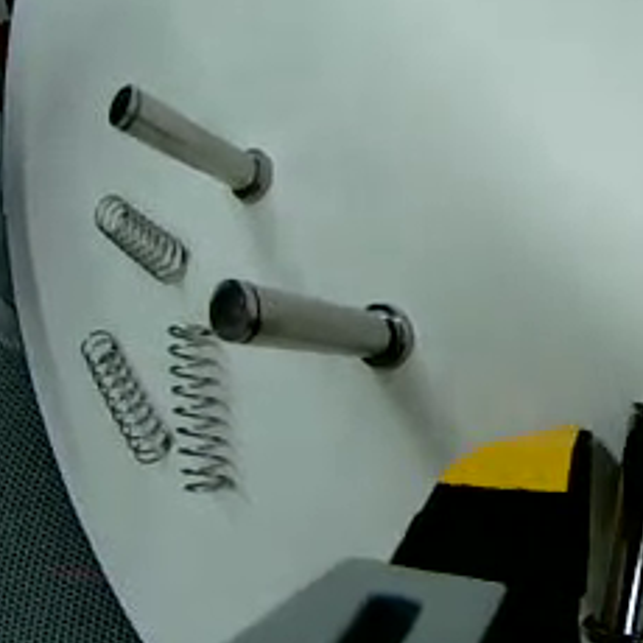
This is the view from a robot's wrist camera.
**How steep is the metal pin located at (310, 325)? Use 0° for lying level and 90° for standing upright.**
89 deg

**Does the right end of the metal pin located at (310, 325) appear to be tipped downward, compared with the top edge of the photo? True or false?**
true

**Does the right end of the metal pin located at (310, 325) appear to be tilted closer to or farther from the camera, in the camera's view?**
farther from the camera

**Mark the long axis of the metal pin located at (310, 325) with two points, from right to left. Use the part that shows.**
(413, 339) and (210, 305)

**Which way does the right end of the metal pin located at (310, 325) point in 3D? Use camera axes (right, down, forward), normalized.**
x=0.61, y=0.08, z=0.79

